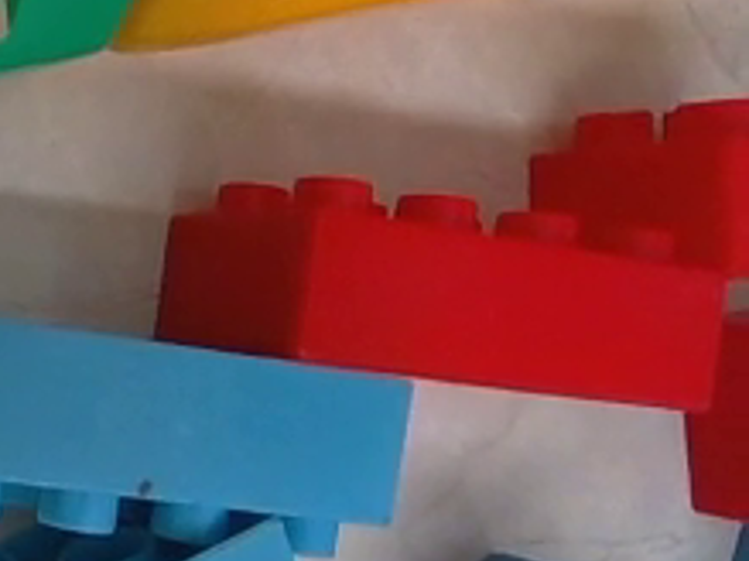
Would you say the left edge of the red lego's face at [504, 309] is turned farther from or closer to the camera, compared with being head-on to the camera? closer
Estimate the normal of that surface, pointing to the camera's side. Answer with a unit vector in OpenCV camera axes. (0.64, 0.04, -0.77)
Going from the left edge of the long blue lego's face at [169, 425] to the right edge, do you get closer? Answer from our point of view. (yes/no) no
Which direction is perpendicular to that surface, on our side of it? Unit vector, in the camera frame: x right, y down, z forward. (0.64, 0.03, -0.77)
